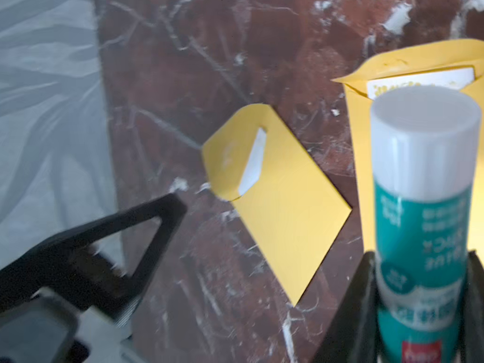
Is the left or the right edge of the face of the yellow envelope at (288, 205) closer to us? Right.
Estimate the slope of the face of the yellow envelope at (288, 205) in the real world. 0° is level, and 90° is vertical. 0 deg.
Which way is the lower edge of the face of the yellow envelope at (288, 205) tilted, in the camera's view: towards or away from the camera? Away.
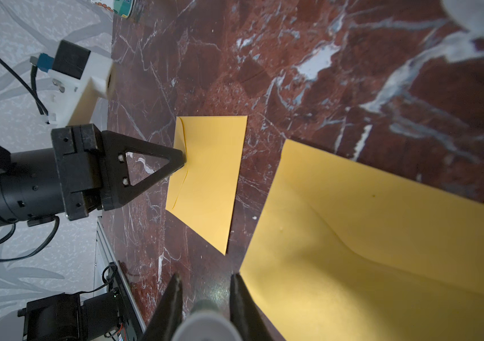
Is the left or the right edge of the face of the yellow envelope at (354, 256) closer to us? Right.
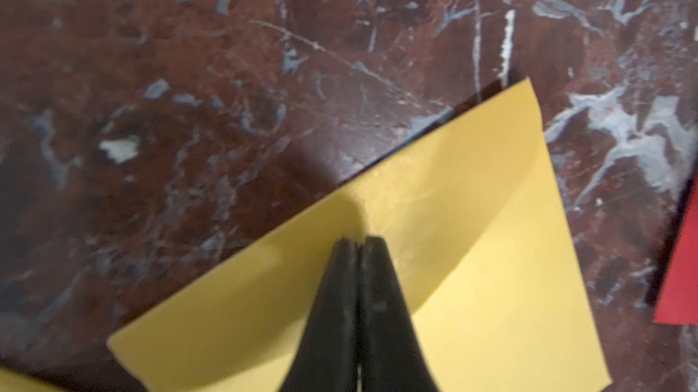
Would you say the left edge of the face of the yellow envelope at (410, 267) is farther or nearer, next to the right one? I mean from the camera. Nearer.
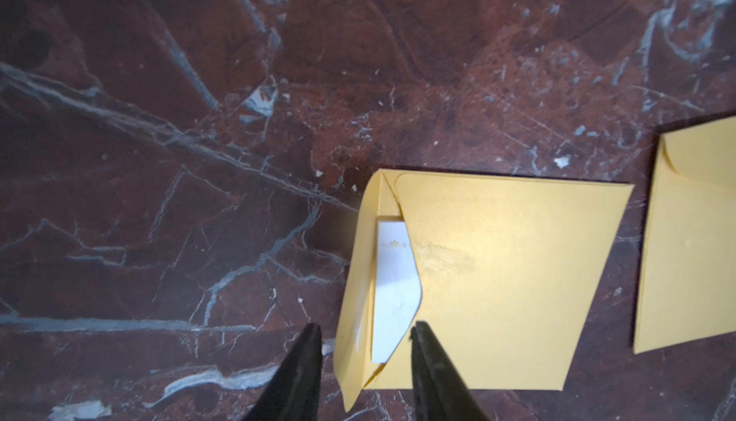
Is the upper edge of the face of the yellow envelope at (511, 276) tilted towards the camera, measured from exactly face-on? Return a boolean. True
